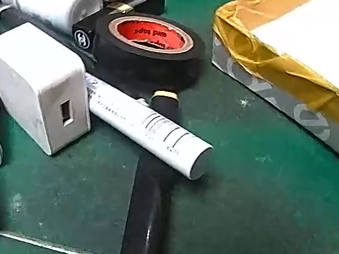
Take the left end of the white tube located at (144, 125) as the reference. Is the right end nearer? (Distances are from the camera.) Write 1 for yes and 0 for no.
1
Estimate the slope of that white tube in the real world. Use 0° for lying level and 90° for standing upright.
7 deg
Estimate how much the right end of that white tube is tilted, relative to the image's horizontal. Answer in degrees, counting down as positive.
34
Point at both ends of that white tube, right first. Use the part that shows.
(207, 169) and (80, 83)
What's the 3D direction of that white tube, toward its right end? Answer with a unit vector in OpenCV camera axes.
[0.71, 0.47, -0.53]
